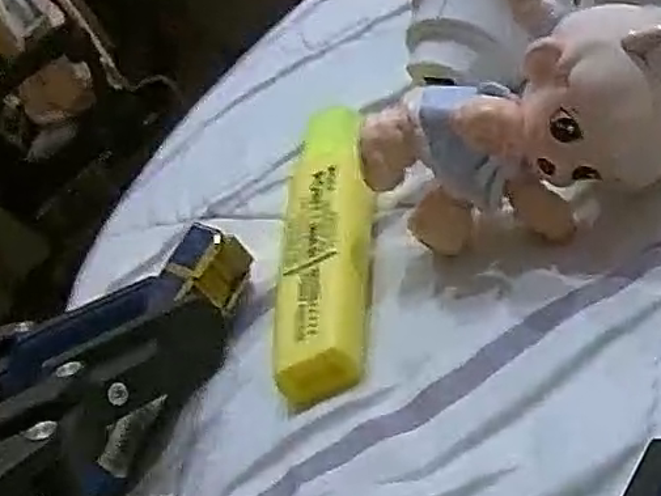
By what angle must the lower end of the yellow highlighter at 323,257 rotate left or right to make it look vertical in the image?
Turn it 3° right.
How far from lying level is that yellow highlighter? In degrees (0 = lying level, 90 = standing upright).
3°.
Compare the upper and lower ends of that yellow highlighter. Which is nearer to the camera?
The lower end.
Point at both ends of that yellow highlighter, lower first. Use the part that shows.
320,409 and 338,106
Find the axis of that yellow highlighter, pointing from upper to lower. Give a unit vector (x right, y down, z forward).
x=-0.04, y=0.65, z=-0.76
